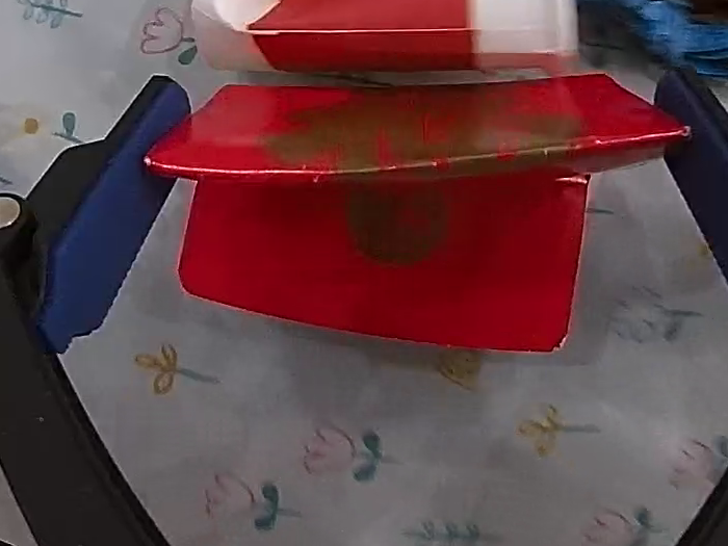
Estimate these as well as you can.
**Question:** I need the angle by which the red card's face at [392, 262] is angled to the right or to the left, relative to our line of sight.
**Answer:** Left by 2°.

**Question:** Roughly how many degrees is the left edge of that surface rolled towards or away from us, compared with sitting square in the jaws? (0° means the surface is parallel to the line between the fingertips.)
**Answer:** 0°.

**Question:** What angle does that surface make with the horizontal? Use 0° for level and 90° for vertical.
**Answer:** 15°.

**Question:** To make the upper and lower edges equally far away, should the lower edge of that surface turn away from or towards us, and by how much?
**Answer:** Turn it towards us by 12°.

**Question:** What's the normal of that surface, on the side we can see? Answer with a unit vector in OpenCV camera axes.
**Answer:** [-0.07, 0.22, -0.97]

